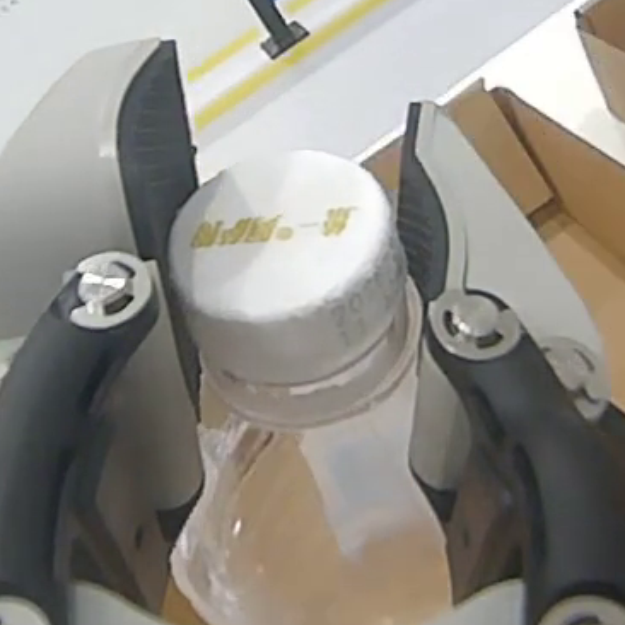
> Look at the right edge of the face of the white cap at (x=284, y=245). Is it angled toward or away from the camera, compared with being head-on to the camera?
Toward
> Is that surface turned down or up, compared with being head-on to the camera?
Up
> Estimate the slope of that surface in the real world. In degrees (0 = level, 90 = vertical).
16 deg
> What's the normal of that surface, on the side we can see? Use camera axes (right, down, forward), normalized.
x=-0.23, y=-0.48, z=-0.85
